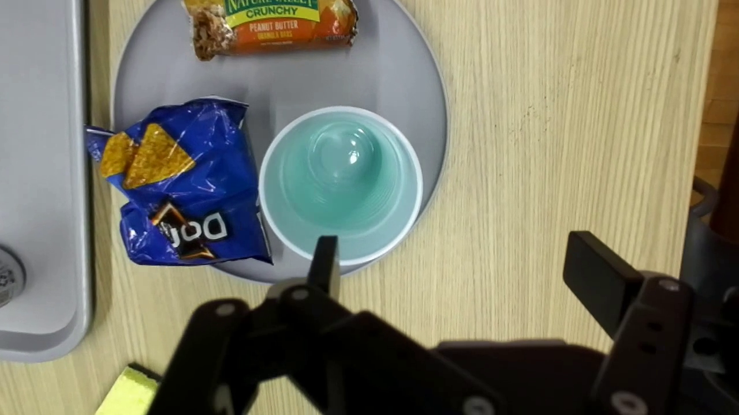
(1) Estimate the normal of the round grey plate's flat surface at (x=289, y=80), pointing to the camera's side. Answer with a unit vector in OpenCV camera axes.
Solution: x=0.03, y=0.28, z=-0.96
